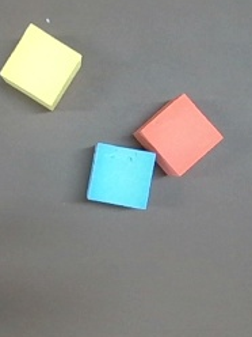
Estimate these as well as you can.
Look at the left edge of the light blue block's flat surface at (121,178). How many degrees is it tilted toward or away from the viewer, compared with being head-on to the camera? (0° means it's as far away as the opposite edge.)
3 deg toward
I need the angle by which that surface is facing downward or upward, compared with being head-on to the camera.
2 deg down
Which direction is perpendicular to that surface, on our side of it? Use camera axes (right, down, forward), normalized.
[0.07, 0.01, -1.00]
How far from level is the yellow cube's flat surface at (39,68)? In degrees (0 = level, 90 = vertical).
1 deg
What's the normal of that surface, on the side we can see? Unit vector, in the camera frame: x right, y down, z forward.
[0.10, 0.02, -0.99]
